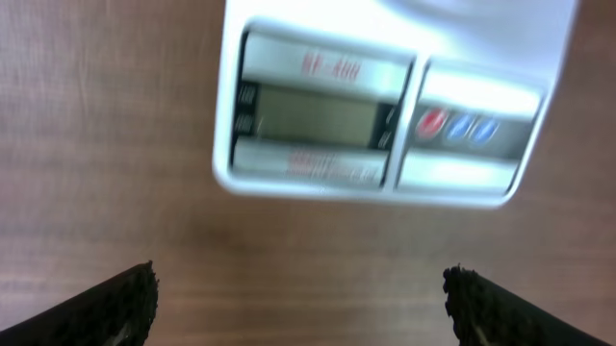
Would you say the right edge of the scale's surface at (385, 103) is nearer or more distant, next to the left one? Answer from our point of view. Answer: More distant.
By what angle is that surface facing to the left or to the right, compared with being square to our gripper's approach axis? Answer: To the right by 15°.
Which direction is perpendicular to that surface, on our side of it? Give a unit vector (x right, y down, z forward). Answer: [0.24, 0.30, -0.92]
